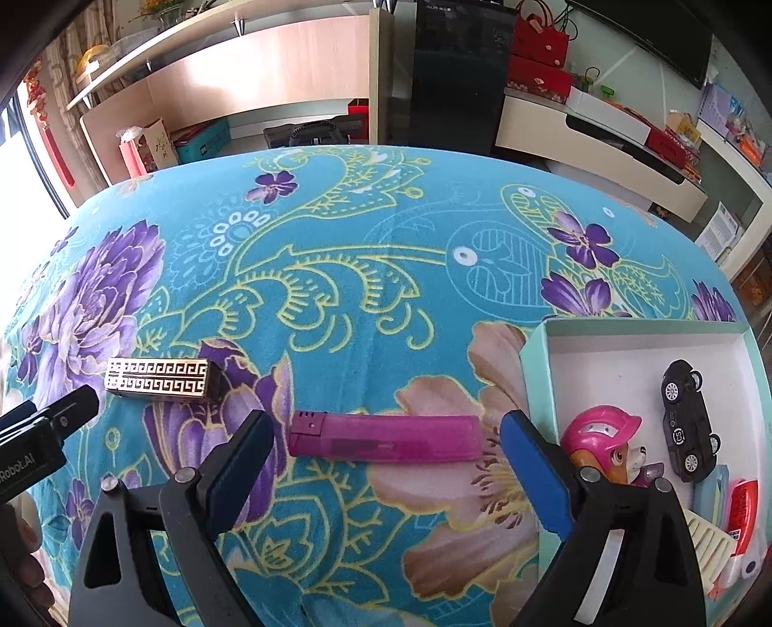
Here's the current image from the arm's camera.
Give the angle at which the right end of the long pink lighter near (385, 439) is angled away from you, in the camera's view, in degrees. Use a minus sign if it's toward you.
2
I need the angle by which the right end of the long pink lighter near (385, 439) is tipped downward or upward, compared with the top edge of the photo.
2 deg downward
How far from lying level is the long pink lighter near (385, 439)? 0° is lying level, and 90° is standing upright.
2 deg
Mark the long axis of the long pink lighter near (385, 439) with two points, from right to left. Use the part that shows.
(481, 439) and (289, 432)
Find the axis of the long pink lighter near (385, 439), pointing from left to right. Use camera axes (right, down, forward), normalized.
x=1.00, y=0.05, z=0.01
